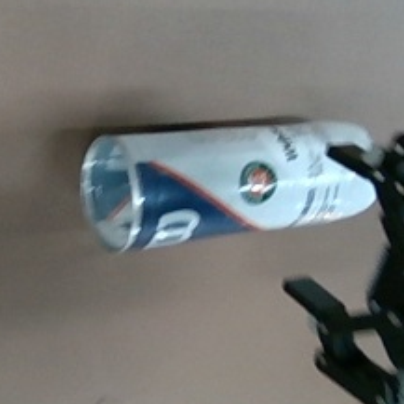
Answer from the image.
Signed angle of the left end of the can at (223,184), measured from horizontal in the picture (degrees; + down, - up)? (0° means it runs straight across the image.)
6
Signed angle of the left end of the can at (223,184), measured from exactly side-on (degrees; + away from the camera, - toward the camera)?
-36
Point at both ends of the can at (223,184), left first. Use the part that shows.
(83,198) and (373,169)
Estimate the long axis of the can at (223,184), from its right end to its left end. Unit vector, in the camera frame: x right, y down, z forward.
[-0.83, 0.09, -0.54]
